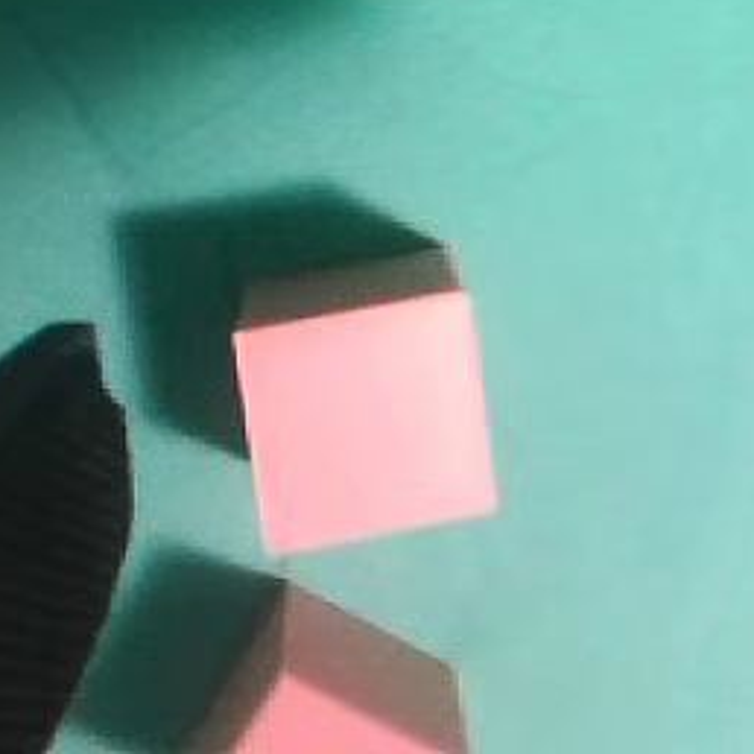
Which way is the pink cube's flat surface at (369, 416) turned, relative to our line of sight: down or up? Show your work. Normal (right, down, forward): x=-0.04, y=0.35, z=-0.94
Result: Down.
